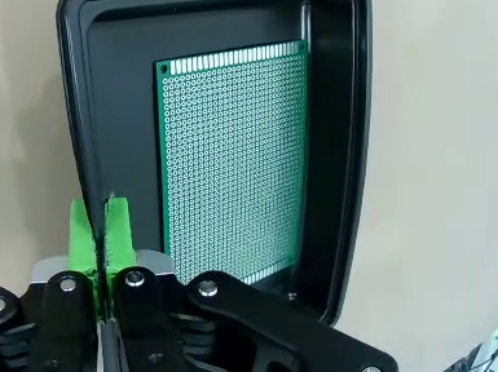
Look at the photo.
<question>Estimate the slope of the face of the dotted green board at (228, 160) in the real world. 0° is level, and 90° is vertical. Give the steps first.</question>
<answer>Normal (right, down, forward): (0.58, 0.36, -0.73)
Up: (0.49, 0.37, -0.79)
Result: 6 deg</answer>
